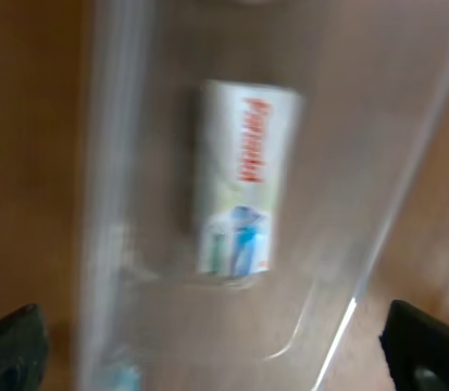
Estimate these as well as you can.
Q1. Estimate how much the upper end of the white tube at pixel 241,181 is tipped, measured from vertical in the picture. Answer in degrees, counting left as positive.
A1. -7

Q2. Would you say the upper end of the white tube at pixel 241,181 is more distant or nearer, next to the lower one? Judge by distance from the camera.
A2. nearer

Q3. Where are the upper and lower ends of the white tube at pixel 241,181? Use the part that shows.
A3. 253,83 and 229,277

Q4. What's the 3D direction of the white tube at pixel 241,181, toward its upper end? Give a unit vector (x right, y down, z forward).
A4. (0.11, -0.96, -0.27)

